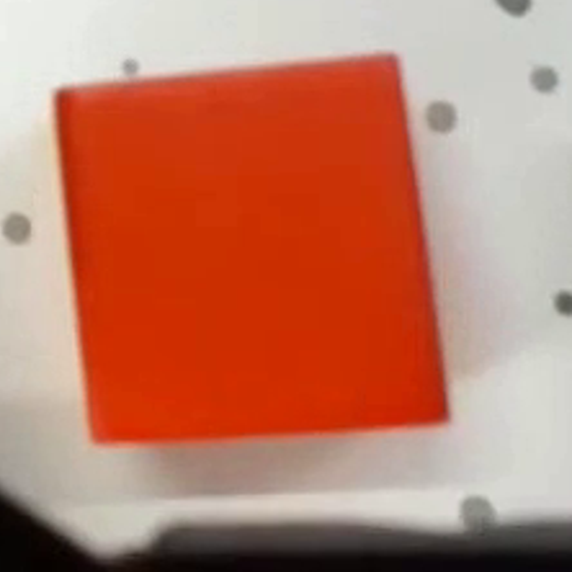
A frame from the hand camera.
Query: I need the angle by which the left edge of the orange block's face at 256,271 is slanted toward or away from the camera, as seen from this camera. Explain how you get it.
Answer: Normal (right, down, forward): x=-0.05, y=0.14, z=-0.99
Result: 4 degrees away.
